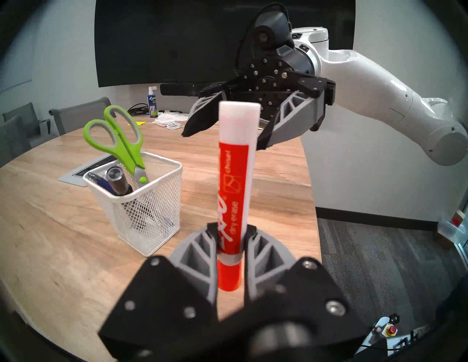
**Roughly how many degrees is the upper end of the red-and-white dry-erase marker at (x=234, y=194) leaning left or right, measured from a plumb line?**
0°

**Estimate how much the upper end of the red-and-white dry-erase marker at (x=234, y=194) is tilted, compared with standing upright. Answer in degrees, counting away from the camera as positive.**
7

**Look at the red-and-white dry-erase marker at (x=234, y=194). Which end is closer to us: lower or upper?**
upper

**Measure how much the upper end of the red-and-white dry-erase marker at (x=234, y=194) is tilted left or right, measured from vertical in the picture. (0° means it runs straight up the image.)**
right by 4°

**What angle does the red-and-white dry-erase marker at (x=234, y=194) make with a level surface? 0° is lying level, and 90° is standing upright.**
83°

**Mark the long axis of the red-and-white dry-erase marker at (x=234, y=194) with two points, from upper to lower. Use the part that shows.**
(x=241, y=101) and (x=228, y=291)

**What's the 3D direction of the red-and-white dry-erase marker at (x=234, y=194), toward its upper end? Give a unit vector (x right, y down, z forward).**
x=0.06, y=-0.92, z=-0.39

